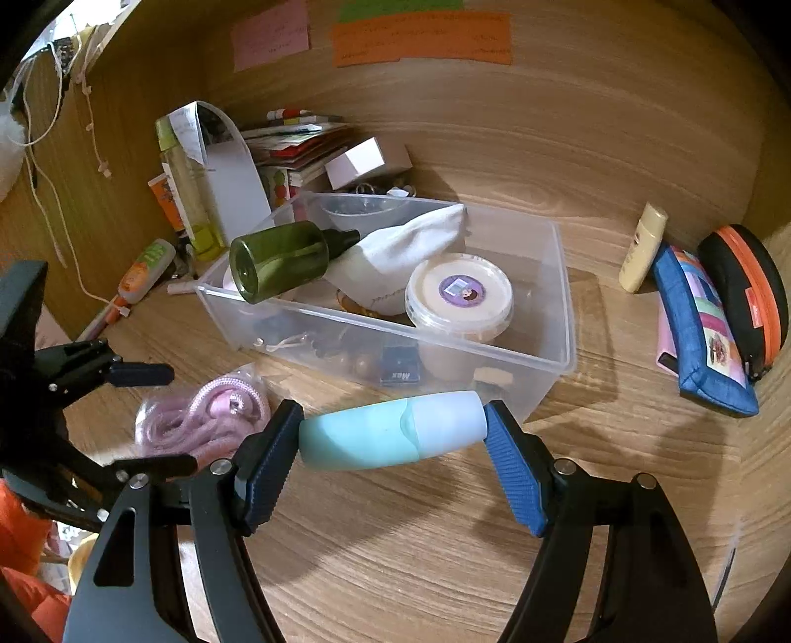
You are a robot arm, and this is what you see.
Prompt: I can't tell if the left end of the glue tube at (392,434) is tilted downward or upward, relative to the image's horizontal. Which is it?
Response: Downward

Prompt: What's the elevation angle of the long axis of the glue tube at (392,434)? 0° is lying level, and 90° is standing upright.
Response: 0°

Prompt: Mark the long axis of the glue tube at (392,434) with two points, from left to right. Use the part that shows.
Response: (299,448) and (484,413)

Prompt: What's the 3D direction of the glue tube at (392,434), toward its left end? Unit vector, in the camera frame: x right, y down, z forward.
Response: (-0.98, 0.18, -0.08)

